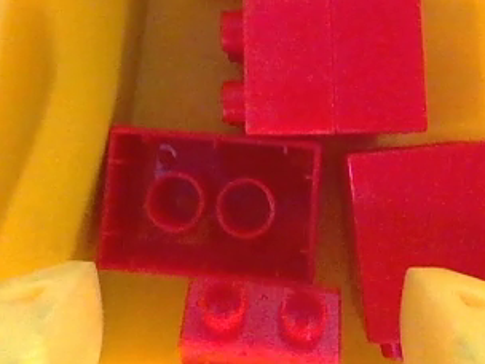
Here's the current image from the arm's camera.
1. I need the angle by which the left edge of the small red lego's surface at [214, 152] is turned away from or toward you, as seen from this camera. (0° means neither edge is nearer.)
9 degrees away from me
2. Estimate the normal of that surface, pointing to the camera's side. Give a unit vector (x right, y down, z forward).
x=-0.11, y=0.08, z=-0.99
